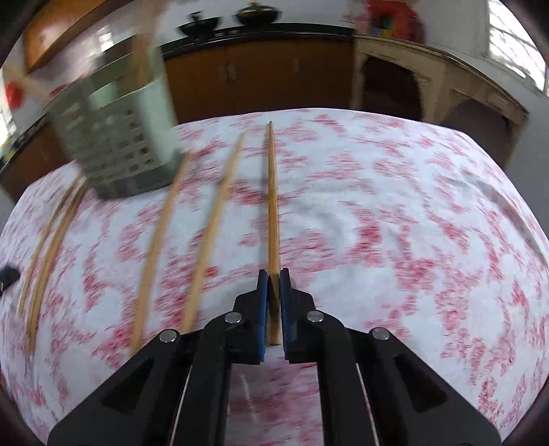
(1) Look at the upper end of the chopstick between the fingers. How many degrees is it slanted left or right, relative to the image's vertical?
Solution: 1 degree left
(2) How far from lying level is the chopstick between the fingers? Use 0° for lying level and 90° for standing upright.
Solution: 1 degree
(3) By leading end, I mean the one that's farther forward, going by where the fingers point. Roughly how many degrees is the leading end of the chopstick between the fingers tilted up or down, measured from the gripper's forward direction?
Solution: 35 degrees up
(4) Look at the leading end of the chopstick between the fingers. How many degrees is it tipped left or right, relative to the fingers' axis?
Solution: 1 degree left
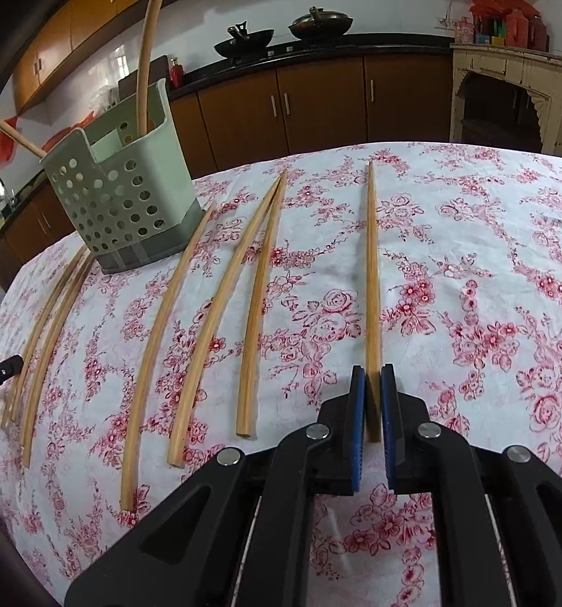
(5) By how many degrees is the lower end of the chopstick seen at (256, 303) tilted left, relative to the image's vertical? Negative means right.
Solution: 9
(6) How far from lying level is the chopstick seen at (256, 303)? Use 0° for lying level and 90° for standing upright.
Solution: 1 degree
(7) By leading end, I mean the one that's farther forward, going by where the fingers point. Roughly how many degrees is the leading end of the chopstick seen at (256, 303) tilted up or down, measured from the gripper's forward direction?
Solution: 36 degrees up
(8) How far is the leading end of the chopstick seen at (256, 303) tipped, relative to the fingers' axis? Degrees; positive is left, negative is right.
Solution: 9
